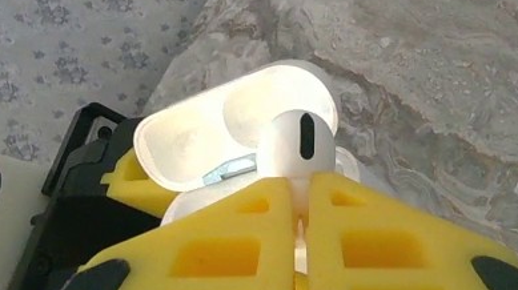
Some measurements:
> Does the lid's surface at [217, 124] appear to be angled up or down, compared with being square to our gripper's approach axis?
up
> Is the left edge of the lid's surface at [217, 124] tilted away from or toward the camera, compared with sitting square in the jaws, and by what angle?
away by 15 degrees
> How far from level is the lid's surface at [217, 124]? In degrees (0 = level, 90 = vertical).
57 degrees
